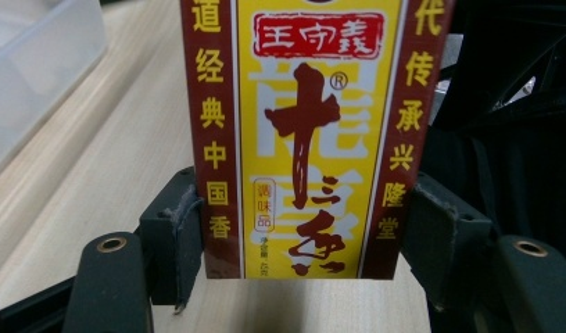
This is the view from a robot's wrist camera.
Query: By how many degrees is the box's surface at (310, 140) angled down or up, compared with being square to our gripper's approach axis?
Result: Down by 6 degrees.
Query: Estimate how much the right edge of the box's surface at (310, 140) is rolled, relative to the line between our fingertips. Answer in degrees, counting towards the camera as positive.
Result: 1
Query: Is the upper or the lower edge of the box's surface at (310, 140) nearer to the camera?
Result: Upper.
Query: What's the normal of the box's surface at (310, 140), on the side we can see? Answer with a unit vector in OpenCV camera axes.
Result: x=0.02, y=0.39, z=-0.92
